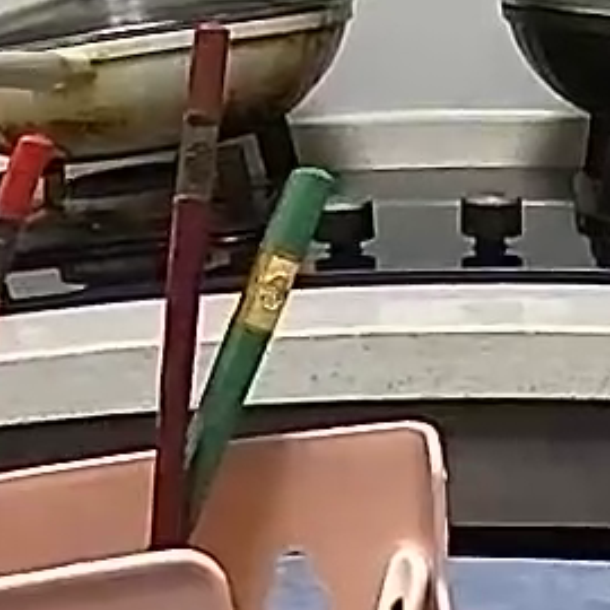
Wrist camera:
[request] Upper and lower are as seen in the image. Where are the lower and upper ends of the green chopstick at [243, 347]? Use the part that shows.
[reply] [176, 530] and [315, 167]
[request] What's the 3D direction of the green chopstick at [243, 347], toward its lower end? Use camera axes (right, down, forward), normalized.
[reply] x=-0.34, y=0.94, z=-0.04
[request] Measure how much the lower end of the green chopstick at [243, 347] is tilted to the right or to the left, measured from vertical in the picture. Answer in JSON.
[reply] {"direction": "left", "degrees": 21}
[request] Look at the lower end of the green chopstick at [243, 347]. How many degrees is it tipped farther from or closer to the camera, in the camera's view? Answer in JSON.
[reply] {"direction": "none", "degrees": 0}
